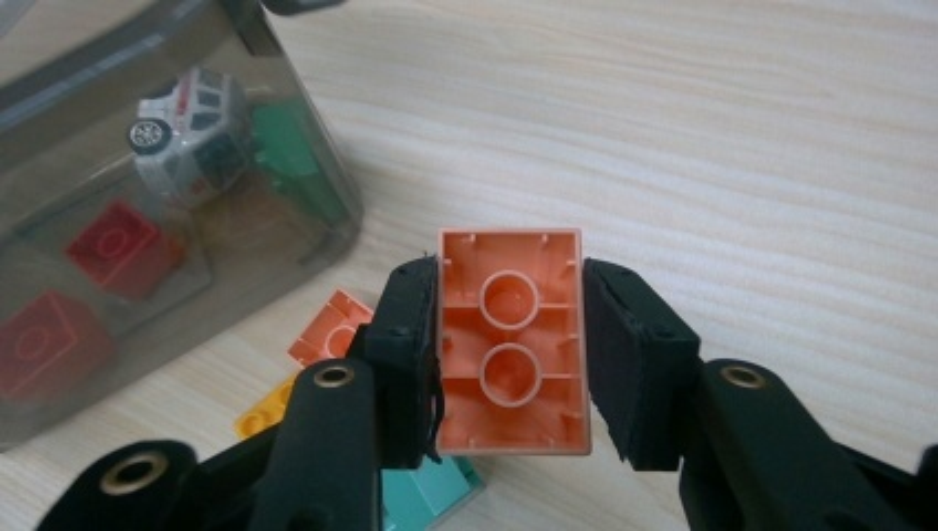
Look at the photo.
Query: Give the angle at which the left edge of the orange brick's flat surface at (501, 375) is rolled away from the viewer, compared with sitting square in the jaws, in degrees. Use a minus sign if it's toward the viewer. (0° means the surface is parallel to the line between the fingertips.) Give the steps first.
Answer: Normal (right, down, forward): (-0.01, -0.21, -0.98)
Line between the fingertips: (1.00, 0.01, 0.01)
Result: 1
